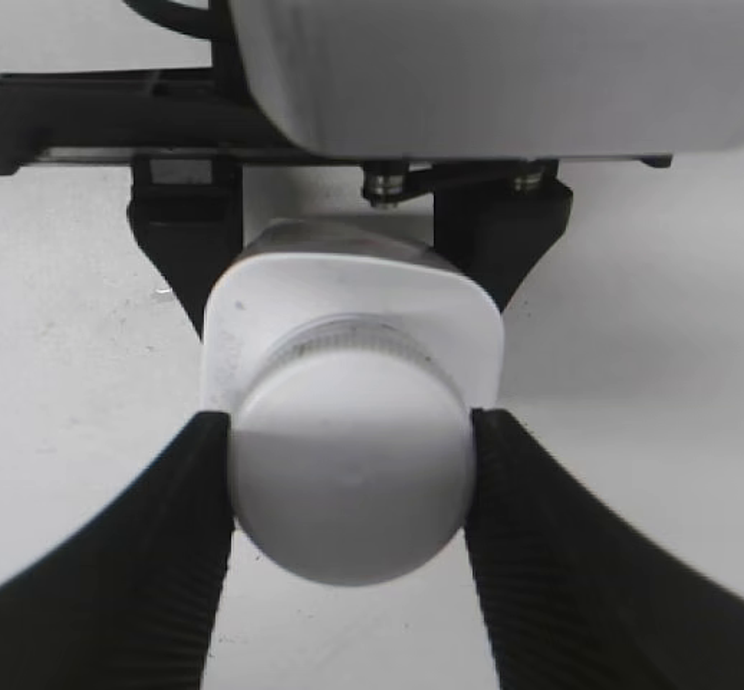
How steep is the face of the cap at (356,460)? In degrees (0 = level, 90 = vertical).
2°
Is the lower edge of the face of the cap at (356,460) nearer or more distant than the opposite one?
More distant
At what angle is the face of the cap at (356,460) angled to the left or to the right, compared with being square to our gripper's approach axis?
Left by 1°
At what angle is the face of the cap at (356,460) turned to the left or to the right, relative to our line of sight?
0°
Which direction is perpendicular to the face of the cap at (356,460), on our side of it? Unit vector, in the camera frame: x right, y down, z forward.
x=0.03, y=0.21, z=-0.98
